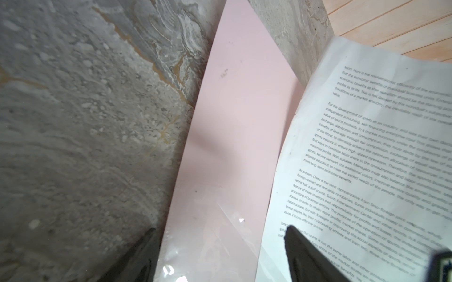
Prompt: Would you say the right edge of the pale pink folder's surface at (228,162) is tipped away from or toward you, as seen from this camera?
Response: Away

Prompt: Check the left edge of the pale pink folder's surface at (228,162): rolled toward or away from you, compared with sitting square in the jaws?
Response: Toward

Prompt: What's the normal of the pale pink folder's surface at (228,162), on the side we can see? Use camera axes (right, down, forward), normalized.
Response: x=0.66, y=-0.03, z=-0.75

